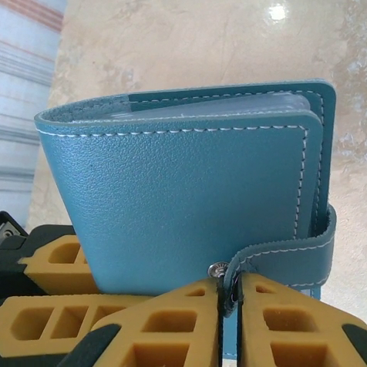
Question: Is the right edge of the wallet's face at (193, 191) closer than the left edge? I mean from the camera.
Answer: yes

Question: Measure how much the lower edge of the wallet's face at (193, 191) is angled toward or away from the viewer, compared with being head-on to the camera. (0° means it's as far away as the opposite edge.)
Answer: away from the viewer by 36°

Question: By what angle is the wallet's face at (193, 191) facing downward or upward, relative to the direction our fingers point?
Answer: downward by 7°

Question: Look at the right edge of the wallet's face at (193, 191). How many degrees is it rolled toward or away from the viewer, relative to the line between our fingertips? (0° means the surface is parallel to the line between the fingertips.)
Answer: toward the viewer by 2°

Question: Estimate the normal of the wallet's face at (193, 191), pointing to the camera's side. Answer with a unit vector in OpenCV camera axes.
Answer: (-0.17, 0.56, -0.81)

